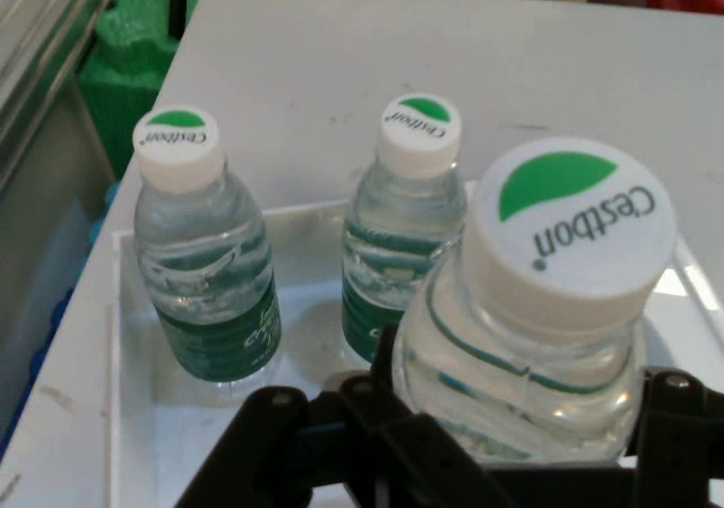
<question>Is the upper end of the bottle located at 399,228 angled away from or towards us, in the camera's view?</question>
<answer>Towards us</answer>
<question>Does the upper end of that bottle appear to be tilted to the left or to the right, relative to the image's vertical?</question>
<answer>To the right</answer>
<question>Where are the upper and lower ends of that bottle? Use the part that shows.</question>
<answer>443,98 and 355,356</answer>
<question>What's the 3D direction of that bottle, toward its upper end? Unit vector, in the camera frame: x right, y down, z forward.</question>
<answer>x=0.20, y=-0.67, z=-0.71</answer>
